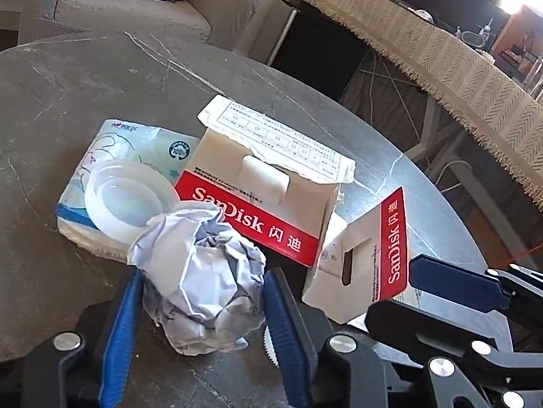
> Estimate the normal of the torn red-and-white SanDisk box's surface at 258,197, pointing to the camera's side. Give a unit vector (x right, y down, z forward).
[0.45, -0.50, -0.74]
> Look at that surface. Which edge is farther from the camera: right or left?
right
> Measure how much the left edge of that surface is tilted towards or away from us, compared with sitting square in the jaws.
towards by 16 degrees
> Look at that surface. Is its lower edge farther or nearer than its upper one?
nearer
